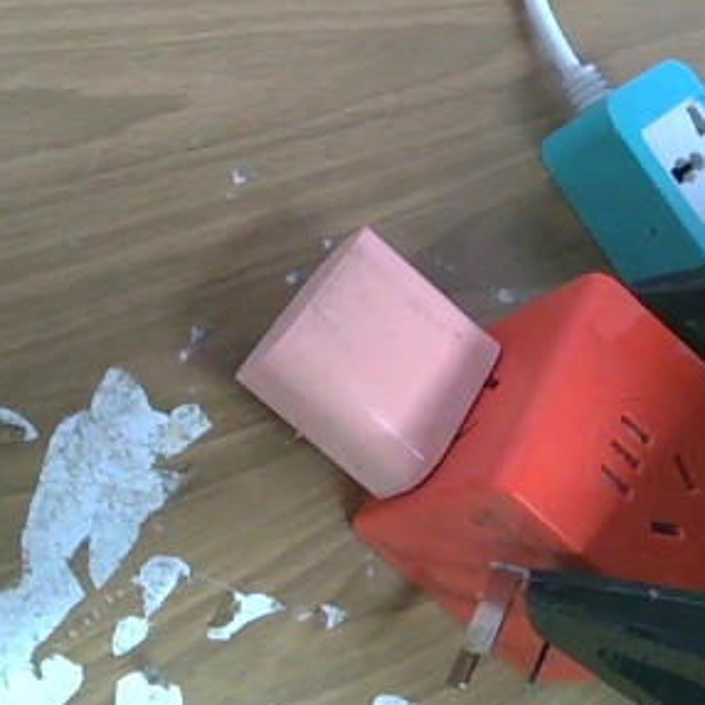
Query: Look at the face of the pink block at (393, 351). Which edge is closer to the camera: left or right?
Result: left
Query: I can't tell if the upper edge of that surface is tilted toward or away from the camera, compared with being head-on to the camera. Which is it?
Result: away
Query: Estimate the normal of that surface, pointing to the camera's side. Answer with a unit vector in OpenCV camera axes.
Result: [0.44, -0.28, -0.85]
